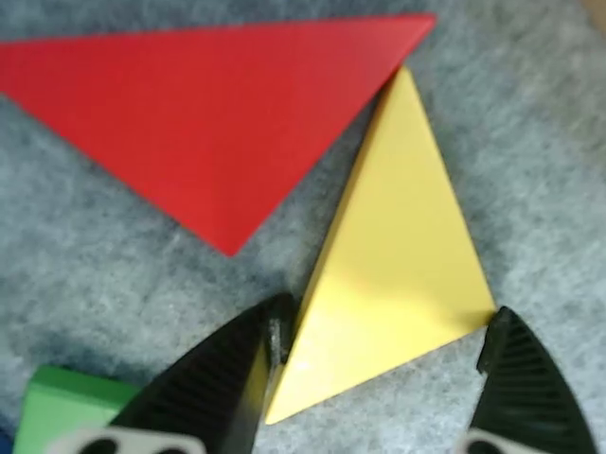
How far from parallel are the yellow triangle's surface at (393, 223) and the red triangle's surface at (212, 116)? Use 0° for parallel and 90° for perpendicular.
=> 7°
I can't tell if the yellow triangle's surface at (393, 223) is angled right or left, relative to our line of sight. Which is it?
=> right
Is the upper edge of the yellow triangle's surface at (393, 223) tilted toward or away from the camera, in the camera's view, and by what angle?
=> 26° toward the camera
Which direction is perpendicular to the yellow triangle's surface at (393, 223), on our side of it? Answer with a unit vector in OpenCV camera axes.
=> (0.07, 0.43, -0.90)
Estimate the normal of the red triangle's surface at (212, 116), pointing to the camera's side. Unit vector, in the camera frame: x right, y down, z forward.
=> (-0.02, 0.36, -0.93)
